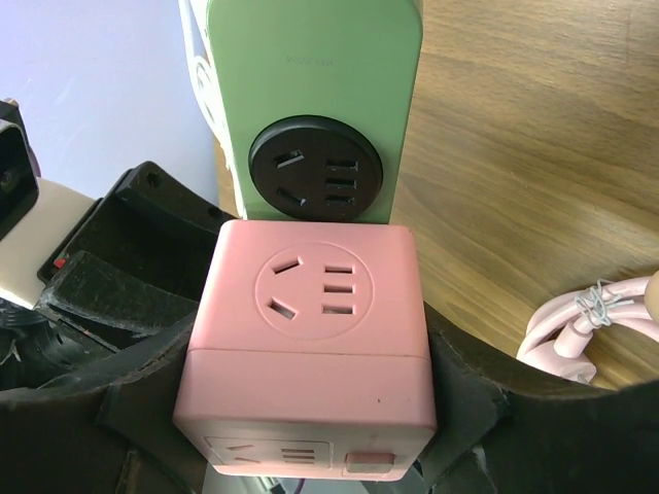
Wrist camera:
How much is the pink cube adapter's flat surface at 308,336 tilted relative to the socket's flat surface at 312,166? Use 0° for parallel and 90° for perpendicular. 87 degrees
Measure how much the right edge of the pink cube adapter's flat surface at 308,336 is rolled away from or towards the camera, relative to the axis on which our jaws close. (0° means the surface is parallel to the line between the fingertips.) 3 degrees away
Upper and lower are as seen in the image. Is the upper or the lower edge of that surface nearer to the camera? lower
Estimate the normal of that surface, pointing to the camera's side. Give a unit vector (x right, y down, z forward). [0.03, -0.65, -0.76]
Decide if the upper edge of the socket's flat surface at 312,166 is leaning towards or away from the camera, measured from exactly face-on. towards
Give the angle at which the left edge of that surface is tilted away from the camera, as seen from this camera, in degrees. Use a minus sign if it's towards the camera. 7
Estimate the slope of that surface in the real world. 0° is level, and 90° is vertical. 54 degrees
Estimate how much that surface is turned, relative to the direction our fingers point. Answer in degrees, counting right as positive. -3
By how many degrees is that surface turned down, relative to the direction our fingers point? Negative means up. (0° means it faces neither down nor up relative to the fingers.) 2
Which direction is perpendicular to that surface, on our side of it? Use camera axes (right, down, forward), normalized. [-0.06, 0.78, -0.62]
